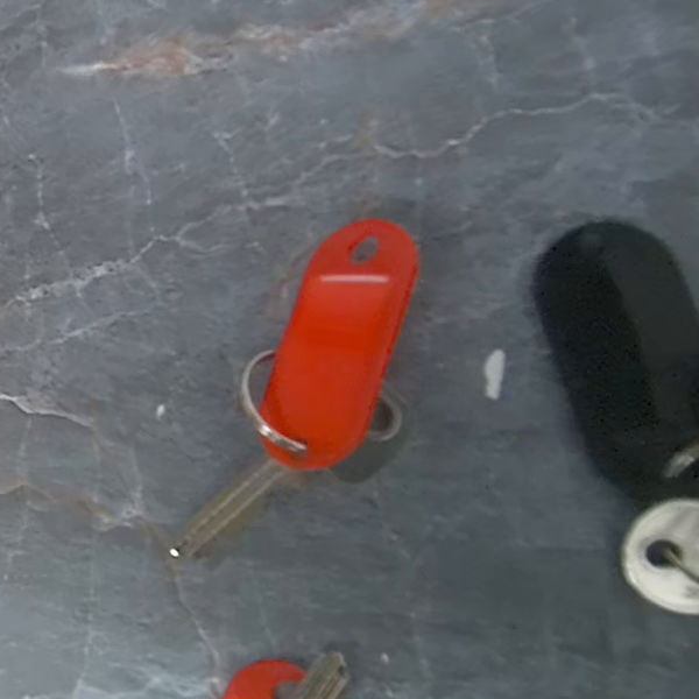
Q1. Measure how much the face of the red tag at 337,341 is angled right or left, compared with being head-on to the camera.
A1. 25 deg left

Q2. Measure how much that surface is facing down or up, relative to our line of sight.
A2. 27 deg up

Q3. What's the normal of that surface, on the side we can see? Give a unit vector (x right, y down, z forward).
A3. x=-0.36, y=-0.42, z=-0.83

